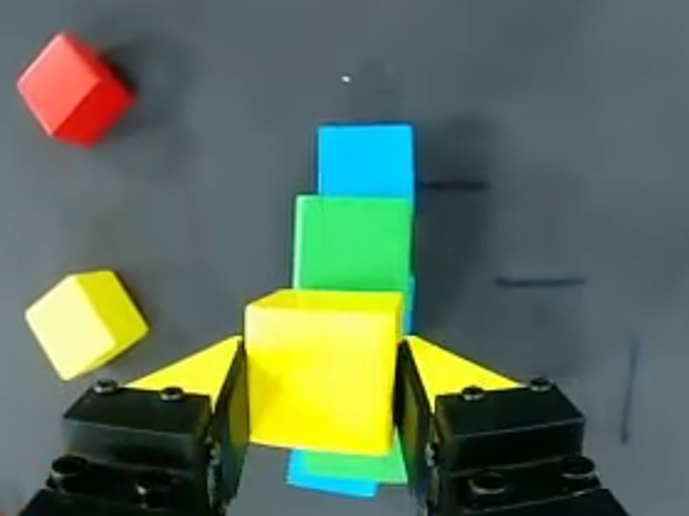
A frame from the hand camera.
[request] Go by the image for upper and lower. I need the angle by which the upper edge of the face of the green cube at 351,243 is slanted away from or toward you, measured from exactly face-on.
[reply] toward by 2°
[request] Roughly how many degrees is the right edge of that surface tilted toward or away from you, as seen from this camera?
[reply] toward by 4°
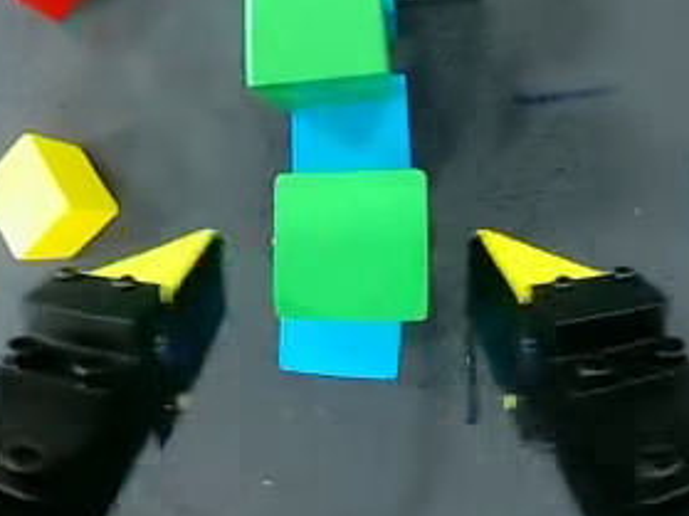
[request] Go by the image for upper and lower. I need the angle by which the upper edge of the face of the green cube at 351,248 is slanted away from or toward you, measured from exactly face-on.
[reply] toward by 4°
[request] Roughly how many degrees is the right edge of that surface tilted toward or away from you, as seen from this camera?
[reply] toward by 7°
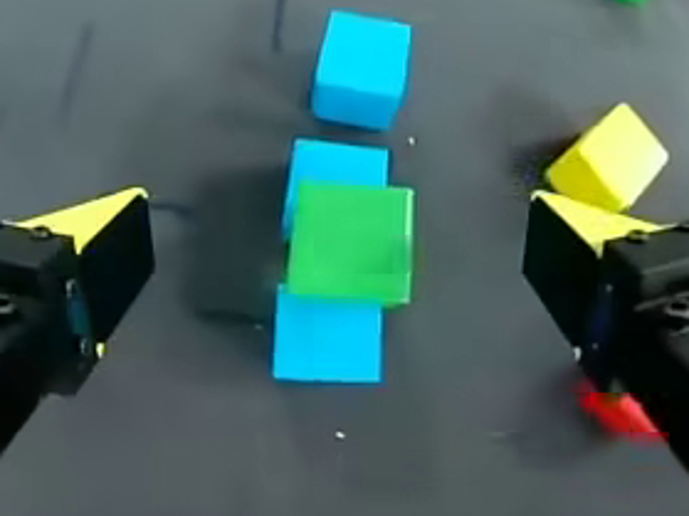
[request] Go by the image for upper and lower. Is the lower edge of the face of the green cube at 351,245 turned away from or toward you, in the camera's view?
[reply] toward
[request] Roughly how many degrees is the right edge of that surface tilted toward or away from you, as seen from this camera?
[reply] away by 7°
